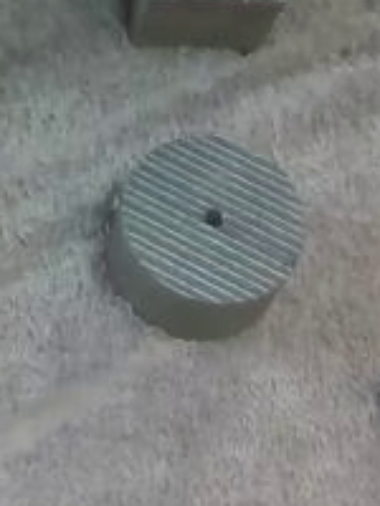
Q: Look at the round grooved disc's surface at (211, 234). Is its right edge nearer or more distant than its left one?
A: More distant
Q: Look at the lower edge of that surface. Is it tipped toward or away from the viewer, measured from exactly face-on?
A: Toward
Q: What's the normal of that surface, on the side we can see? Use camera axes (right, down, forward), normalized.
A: [0.19, -0.39, -0.90]
